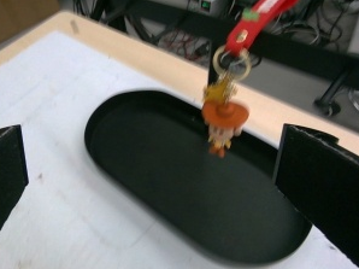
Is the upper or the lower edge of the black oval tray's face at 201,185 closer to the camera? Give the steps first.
Normal (right, down, forward): x=0.00, y=-0.56, z=-0.83
Result: lower

